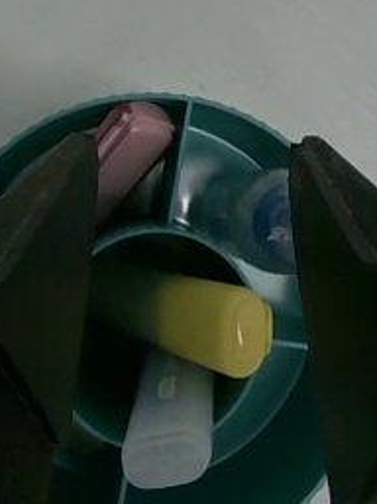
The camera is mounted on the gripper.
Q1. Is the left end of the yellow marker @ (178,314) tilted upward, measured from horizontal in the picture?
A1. Yes.

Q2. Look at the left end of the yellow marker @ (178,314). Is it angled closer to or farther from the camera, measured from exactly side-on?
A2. Farther.

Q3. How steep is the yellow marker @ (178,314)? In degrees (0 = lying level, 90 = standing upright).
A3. 56°.

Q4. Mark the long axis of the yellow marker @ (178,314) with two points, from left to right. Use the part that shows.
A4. (87,283) and (271,346)

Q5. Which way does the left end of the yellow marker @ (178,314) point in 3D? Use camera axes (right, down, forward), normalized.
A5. [-0.62, -0.15, 0.77]

